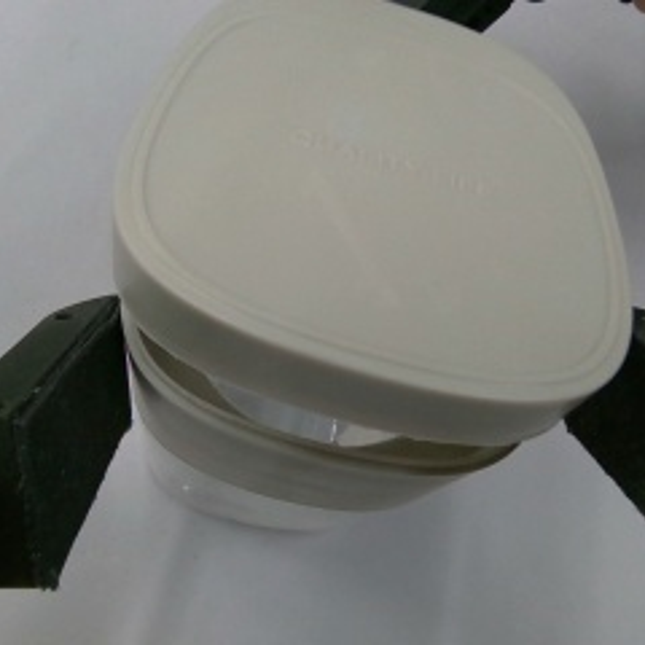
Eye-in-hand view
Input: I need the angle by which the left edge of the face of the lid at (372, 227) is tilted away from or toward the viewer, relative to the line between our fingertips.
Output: 11° toward
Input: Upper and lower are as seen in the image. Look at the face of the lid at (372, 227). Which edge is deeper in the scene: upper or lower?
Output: upper
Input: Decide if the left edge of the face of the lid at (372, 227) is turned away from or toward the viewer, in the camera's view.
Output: toward
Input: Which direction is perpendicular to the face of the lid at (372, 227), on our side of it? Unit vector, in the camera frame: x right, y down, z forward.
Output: x=0.24, y=-0.46, z=-0.86
